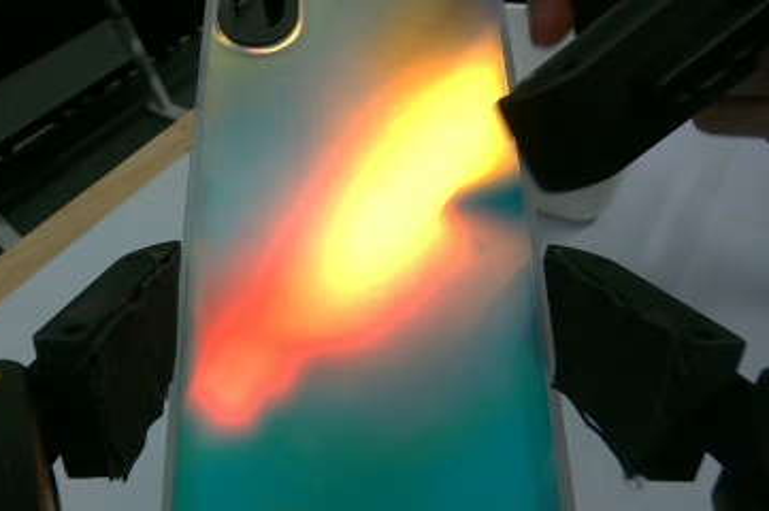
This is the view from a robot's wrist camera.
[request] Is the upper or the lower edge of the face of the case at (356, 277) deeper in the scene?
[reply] The upper edge.
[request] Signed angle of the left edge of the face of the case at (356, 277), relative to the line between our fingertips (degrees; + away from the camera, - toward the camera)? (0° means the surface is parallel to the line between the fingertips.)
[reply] -1
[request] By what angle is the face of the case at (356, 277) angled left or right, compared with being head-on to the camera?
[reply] Right by 6 degrees.
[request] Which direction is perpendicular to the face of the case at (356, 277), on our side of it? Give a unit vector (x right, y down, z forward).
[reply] (0.15, -0.29, -0.95)
